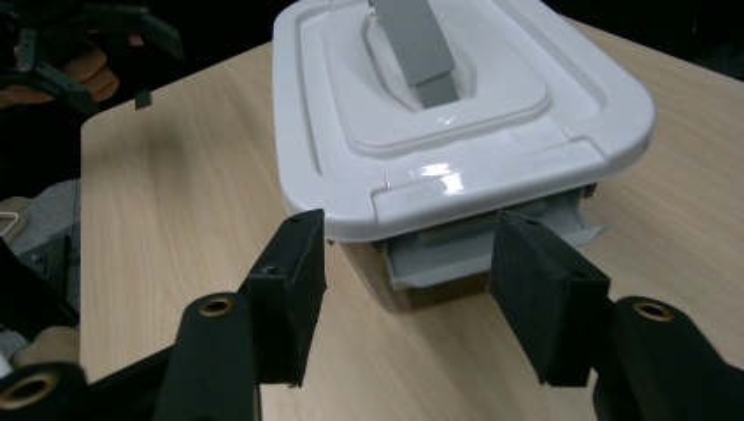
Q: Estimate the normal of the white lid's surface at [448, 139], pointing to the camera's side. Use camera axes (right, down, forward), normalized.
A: (-0.16, -0.61, -0.78)
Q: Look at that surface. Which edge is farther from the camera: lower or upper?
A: upper
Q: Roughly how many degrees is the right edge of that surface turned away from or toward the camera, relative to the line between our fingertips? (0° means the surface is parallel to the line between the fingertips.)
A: toward by 10°
